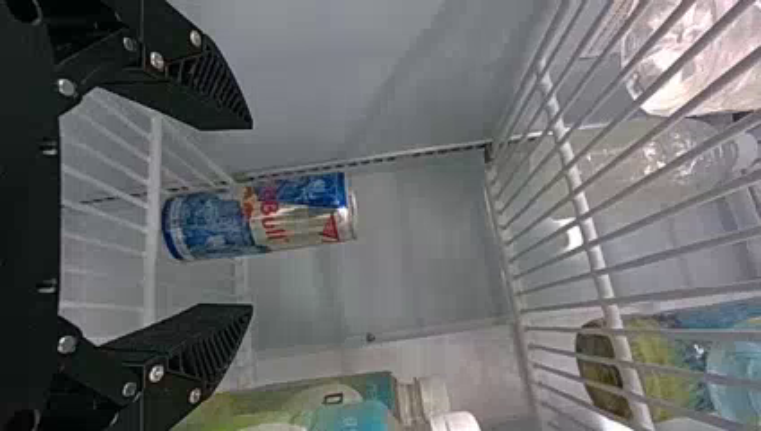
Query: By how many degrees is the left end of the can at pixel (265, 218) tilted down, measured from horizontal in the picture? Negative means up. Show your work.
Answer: Ends: left (162, 234); right (355, 205)
Result: 9
